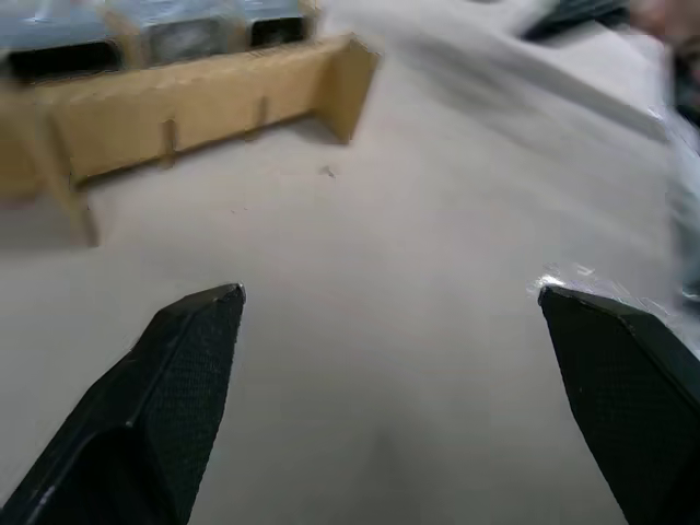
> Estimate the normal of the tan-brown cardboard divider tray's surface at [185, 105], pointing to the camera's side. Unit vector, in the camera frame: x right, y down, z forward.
[0.73, 0.59, -0.34]
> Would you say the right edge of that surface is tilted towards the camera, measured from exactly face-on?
No
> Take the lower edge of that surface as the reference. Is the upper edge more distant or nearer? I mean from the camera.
Nearer
